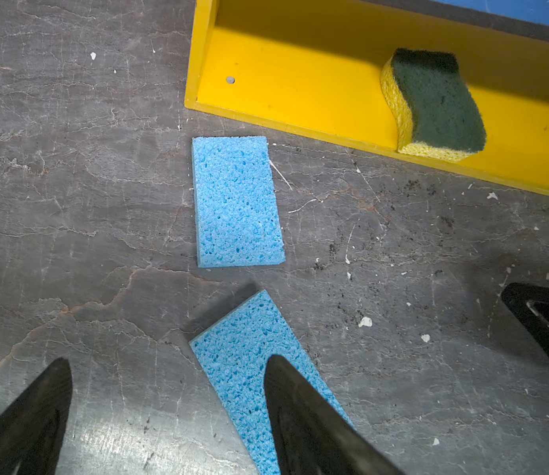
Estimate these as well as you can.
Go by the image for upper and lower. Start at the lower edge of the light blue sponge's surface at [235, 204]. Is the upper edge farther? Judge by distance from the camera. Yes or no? Yes
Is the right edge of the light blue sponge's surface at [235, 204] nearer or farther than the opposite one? Farther
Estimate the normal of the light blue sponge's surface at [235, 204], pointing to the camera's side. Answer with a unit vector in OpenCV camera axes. (0.39, -0.27, -0.88)
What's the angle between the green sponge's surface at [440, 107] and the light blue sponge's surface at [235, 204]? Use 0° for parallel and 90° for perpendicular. 1°
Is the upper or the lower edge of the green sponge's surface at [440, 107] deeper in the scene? The upper edge
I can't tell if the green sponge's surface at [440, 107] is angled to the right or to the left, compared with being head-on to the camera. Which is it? To the right
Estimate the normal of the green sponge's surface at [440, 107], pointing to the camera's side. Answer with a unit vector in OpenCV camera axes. (0.38, -0.25, -0.89)
